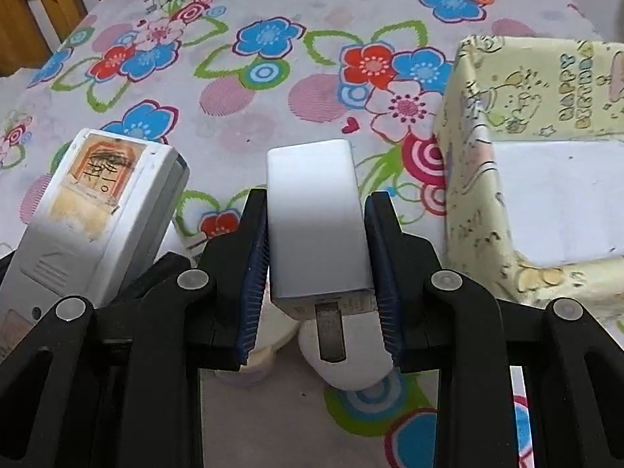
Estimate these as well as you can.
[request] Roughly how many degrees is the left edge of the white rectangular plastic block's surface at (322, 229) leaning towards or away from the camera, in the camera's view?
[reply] away from the camera by 6 degrees
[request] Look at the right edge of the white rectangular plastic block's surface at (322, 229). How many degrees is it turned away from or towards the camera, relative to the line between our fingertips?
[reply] towards the camera by 6 degrees
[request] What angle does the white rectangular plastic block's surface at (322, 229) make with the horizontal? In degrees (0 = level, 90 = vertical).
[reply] 7 degrees
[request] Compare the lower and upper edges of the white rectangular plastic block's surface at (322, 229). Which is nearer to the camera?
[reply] the lower edge
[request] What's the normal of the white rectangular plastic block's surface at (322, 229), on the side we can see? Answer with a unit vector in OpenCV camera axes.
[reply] [-0.12, -0.37, -0.92]
